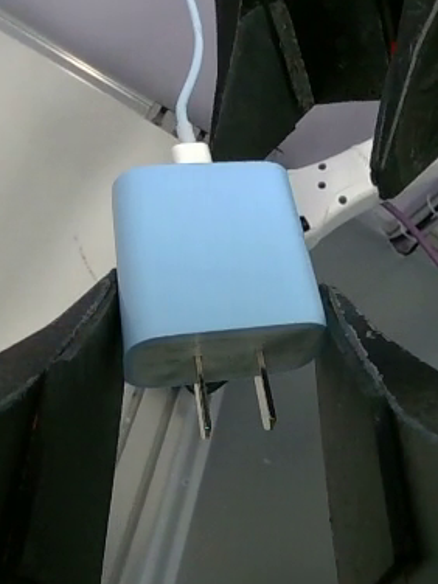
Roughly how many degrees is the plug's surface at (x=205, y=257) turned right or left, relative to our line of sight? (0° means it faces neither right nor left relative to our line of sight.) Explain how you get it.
Normal (right, down, forward): x=0.11, y=-0.46, z=-0.88
Result: 6 degrees right
